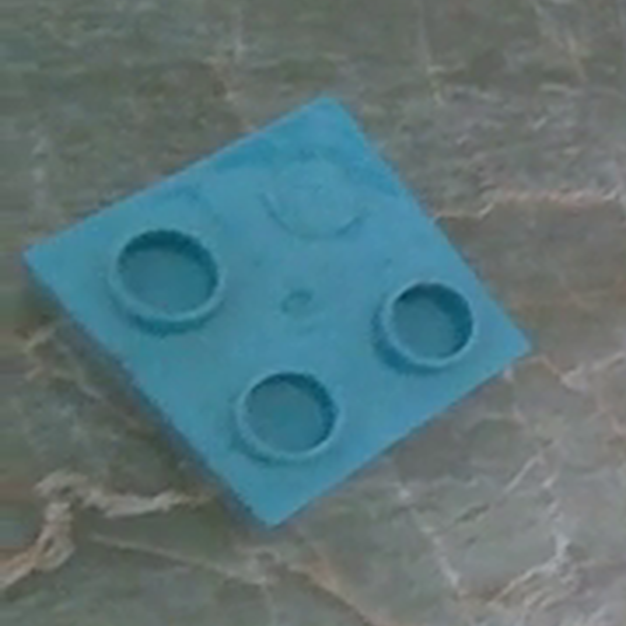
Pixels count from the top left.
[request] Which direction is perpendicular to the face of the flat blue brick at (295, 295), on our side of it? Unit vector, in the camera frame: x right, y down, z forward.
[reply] (0.13, -0.18, -0.98)
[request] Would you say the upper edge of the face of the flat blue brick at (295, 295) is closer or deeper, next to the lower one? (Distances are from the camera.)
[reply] deeper
